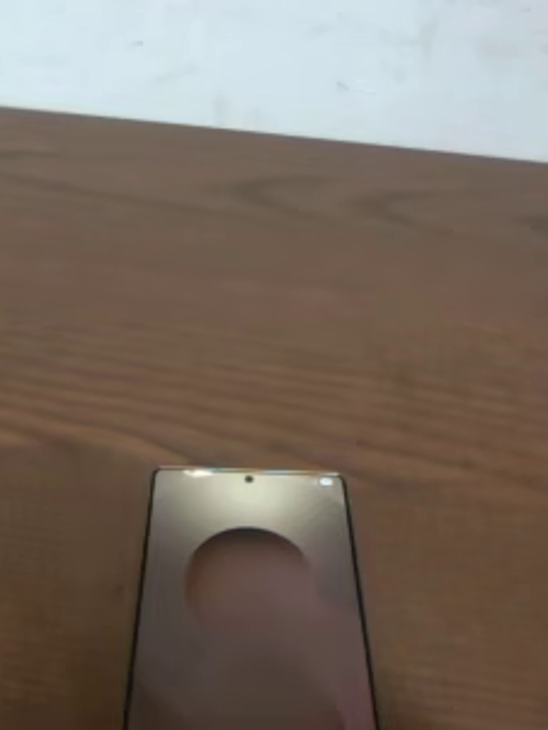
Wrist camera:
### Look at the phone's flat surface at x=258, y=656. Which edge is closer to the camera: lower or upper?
the lower edge

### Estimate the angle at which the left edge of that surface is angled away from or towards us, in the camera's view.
towards us by 4 degrees

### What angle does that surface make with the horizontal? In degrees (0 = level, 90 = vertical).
7 degrees

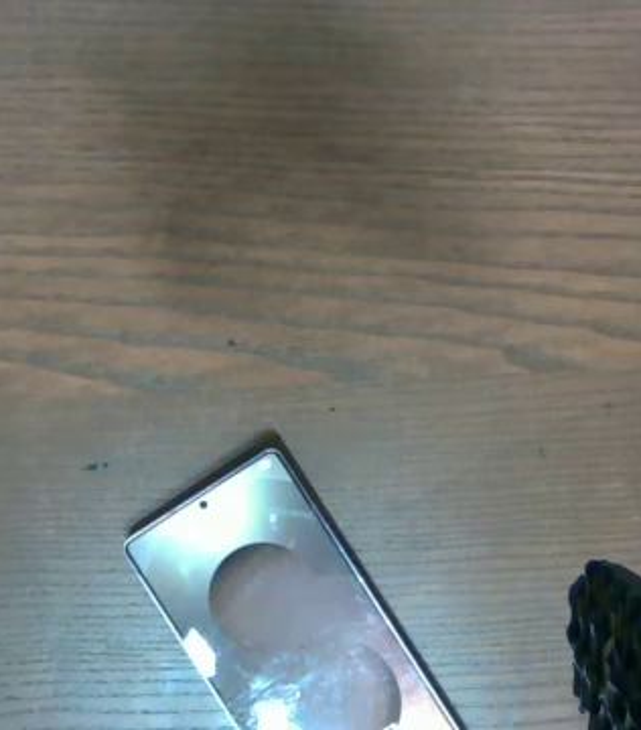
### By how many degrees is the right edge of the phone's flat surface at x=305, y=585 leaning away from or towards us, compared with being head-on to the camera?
away from us by 4 degrees

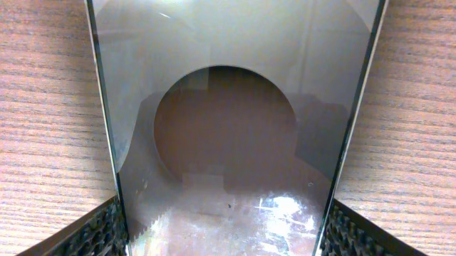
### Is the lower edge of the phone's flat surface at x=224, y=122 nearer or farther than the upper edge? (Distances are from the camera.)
farther

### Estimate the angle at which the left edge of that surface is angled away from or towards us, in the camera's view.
away from us by 2 degrees

